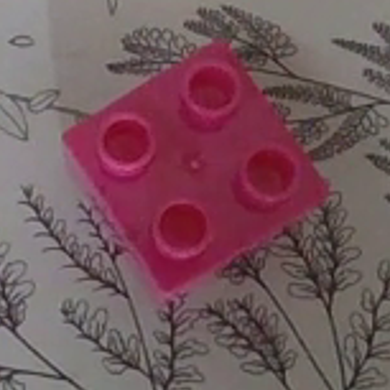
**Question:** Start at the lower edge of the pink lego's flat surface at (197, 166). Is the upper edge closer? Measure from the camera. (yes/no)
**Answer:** no

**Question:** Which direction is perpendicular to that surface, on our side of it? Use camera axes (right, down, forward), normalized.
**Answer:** x=0.09, y=-0.22, z=-0.97

